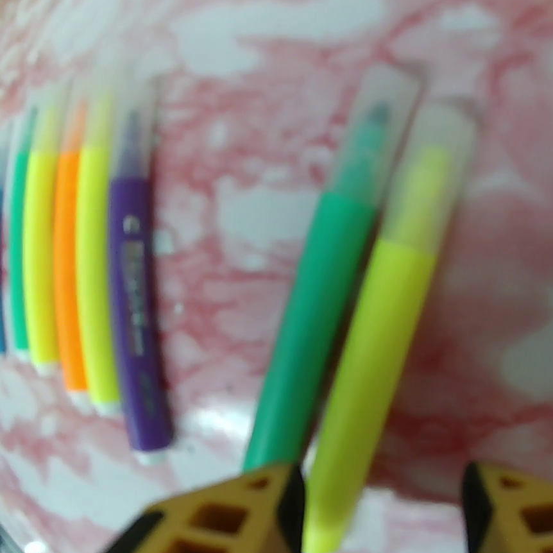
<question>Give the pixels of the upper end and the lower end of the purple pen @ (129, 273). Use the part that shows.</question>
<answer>(139, 81) and (157, 463)</answer>
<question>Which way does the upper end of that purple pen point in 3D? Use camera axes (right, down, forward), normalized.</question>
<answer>(-0.09, -0.99, 0.08)</answer>
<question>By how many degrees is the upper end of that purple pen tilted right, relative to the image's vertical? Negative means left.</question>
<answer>-3</answer>
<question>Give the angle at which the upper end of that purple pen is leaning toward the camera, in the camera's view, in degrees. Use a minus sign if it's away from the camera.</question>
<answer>-8</answer>
